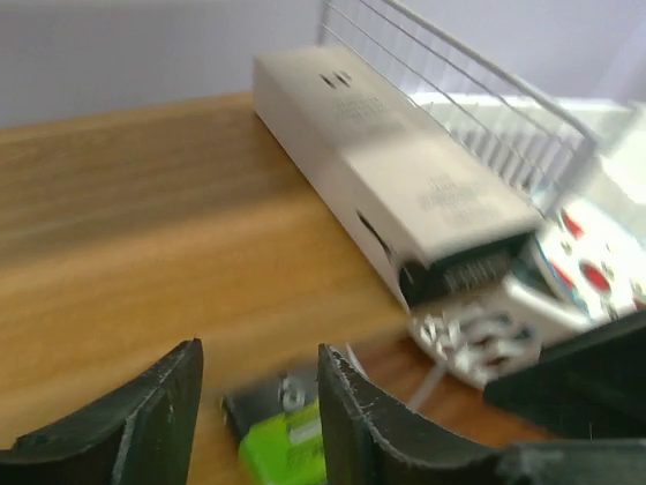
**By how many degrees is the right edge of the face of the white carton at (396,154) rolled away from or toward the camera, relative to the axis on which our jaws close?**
1° away.

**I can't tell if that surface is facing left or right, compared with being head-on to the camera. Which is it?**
Right.

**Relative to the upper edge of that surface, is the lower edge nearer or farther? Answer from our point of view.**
Nearer.

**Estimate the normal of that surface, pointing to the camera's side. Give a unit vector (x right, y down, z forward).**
(0.10, -0.71, -0.70)

